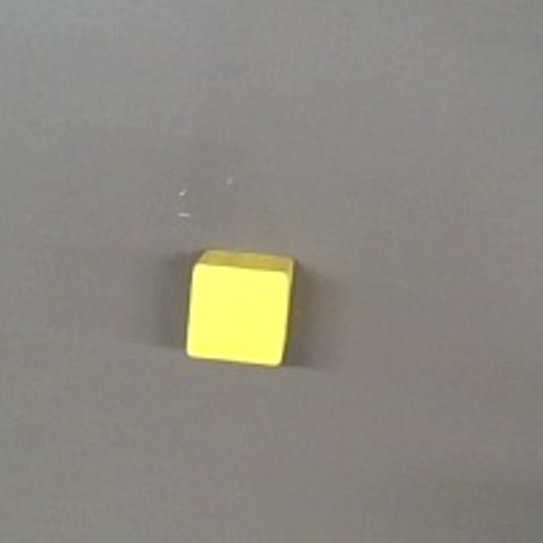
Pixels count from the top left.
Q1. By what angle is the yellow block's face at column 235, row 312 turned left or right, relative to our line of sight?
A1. 6 degrees left

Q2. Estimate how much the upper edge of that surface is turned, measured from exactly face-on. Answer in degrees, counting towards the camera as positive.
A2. 12

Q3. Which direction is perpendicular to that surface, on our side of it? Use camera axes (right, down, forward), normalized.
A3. x=-0.07, y=0.16, z=-0.98

